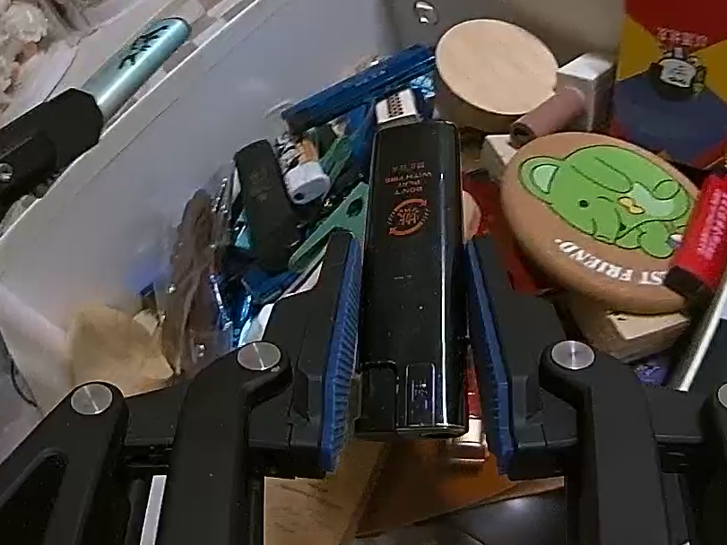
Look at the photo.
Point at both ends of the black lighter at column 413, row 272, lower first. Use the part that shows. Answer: column 410, row 439 and column 417, row 103
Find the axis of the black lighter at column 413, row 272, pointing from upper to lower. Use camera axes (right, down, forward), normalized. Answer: x=-0.06, y=0.93, z=-0.36
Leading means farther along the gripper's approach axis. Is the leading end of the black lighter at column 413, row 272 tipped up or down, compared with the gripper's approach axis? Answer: up
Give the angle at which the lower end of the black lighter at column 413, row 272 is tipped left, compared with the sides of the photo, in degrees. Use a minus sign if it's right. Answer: 1
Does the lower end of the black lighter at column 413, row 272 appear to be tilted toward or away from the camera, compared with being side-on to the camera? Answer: toward
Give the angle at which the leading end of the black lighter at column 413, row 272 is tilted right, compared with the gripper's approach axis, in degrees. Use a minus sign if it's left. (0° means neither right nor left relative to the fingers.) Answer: 2
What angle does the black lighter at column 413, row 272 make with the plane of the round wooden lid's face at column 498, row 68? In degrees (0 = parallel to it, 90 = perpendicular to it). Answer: 1°
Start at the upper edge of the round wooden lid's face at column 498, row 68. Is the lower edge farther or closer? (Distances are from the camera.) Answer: closer
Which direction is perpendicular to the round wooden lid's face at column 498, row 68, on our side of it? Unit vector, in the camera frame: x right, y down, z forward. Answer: x=0.04, y=-0.35, z=-0.94
